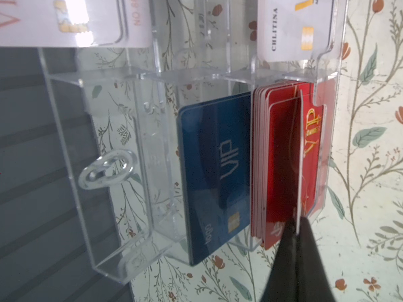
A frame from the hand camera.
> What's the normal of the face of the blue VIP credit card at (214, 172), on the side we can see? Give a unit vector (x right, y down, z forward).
(0.47, 0.38, -0.80)
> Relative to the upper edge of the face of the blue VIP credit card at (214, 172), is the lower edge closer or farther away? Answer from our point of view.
Farther away.
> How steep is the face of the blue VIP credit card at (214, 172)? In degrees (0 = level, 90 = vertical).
71°.
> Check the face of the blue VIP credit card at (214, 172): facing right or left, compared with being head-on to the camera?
Right.
